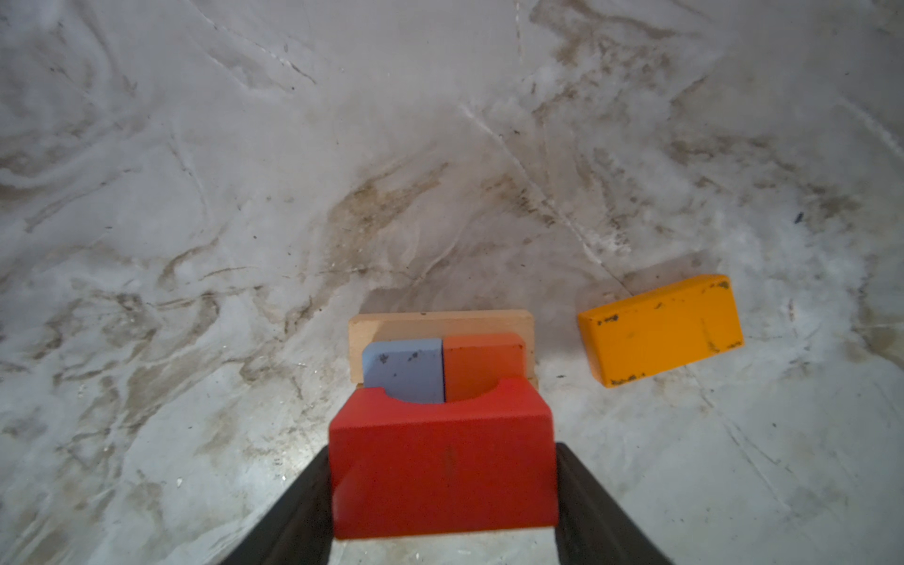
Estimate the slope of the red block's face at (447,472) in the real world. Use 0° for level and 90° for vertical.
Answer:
4°
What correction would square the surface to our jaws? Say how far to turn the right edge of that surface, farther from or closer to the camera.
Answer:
turn it farther from the camera by 1°
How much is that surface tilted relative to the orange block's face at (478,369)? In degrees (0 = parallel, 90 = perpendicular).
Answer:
3°
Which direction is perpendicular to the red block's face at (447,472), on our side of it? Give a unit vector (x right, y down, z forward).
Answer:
(0.01, 0.01, -1.00)
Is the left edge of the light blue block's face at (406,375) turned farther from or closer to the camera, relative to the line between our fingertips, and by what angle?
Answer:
farther by 1°
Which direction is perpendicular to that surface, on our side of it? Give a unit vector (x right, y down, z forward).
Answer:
(0.01, 0.07, -1.00)
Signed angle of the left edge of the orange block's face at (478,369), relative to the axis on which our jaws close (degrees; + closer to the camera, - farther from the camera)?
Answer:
-1
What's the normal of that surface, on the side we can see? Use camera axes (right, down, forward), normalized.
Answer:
(0.01, 0.06, -1.00)
